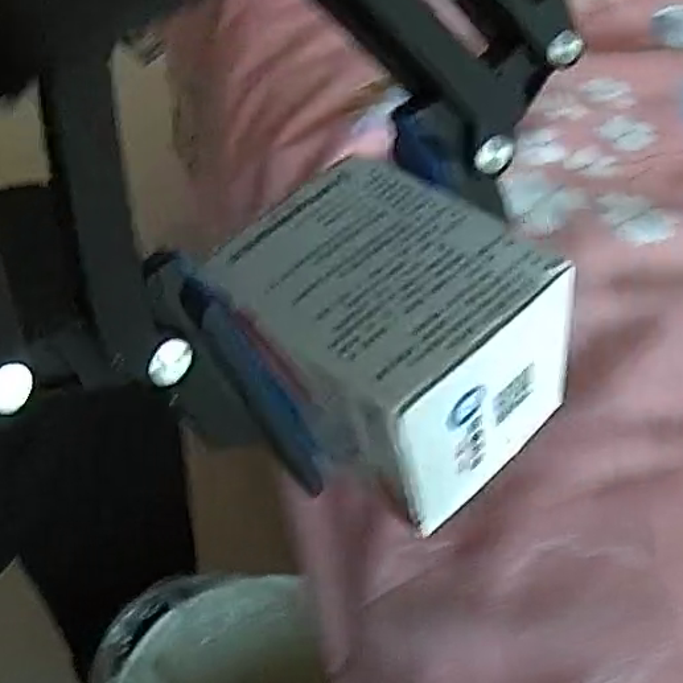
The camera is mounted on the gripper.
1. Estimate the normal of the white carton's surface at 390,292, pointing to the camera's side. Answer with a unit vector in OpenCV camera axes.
x=-0.16, y=-0.64, z=-0.76
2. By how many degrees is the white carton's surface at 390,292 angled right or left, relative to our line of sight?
8° left
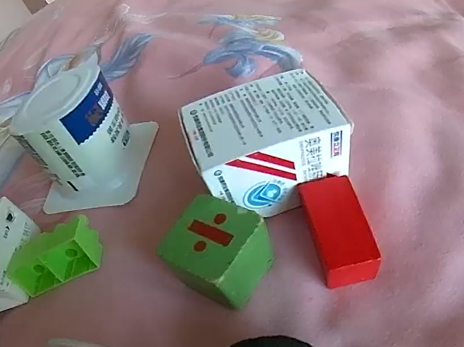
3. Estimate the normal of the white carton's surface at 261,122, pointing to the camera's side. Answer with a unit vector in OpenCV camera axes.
x=-0.24, y=-0.62, z=-0.74
